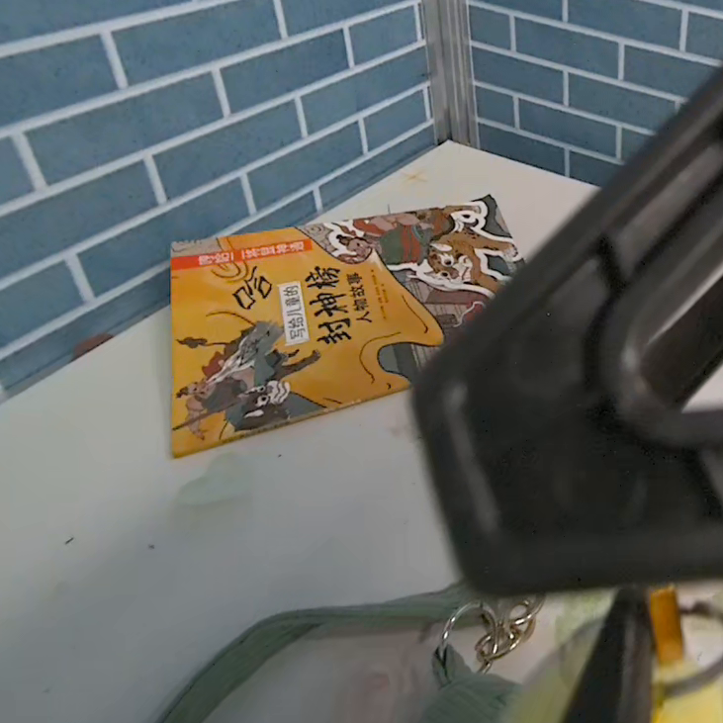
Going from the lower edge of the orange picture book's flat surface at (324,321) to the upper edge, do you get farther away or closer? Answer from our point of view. farther away
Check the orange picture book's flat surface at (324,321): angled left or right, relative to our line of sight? left
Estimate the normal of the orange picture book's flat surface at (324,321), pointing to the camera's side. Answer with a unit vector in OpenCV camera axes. [-0.13, -0.64, -0.76]
